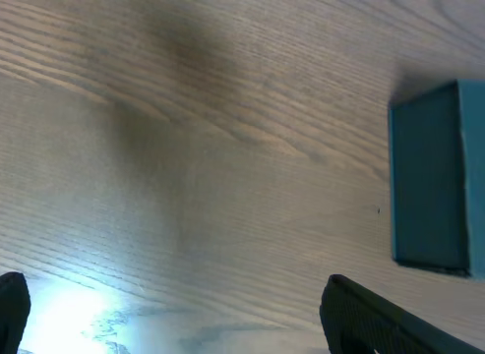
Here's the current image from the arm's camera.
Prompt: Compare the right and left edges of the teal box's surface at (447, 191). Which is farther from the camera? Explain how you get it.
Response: Normal (right, down, forward): x=-0.94, y=-0.07, z=-0.33
Result: The left edge.

